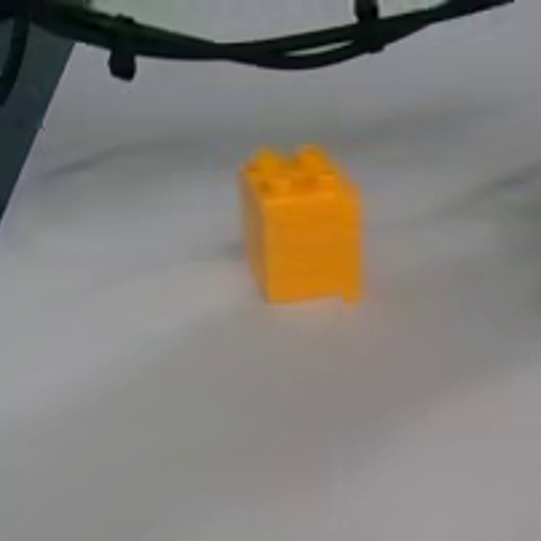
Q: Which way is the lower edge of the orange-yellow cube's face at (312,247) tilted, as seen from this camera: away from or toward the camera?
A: Away.
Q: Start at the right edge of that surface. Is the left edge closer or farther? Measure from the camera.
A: Closer.
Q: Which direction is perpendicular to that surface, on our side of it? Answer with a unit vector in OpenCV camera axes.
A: x=0.20, y=0.43, z=-0.88
